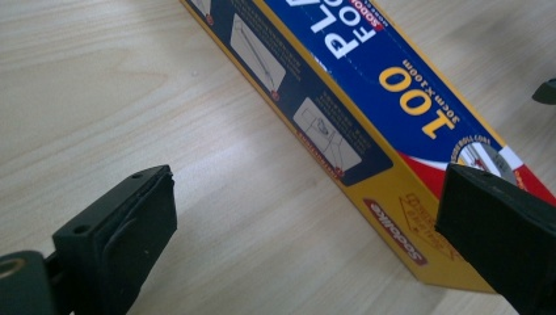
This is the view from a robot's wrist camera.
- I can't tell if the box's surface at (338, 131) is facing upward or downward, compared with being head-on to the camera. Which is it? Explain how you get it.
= Normal (right, down, forward): (-0.71, 0.56, -0.44)
Result: Downward.
